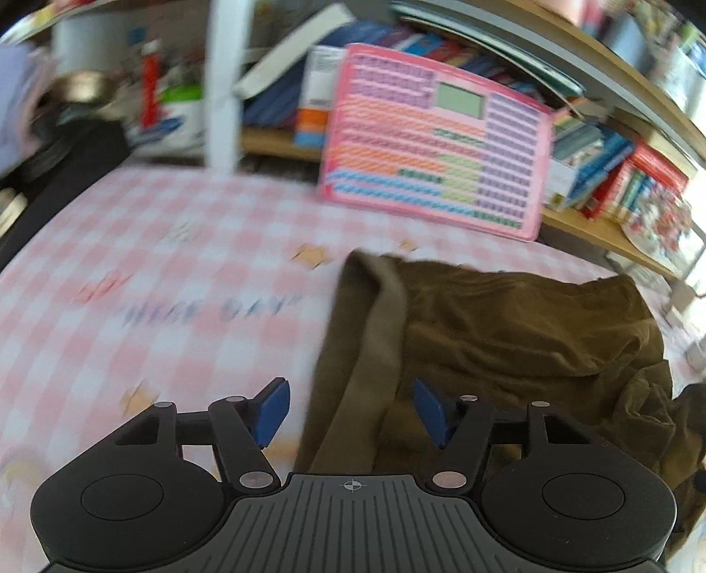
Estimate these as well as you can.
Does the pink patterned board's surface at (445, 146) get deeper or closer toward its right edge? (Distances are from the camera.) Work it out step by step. Normal (right, down, forward): x=0.11, y=0.28, z=-0.95
Result: Deeper
